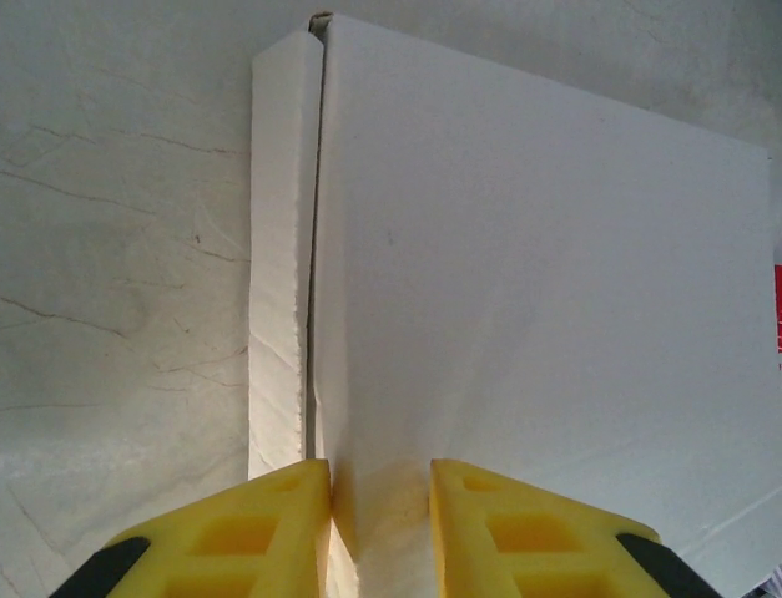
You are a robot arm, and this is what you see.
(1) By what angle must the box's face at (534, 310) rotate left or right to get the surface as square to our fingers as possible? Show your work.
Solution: Normal (right, down, forward): x=0.57, y=0.02, z=-0.82
Fingers: x=-0.03, y=-0.44, z=0.90
Result: Turn it left by 35 degrees
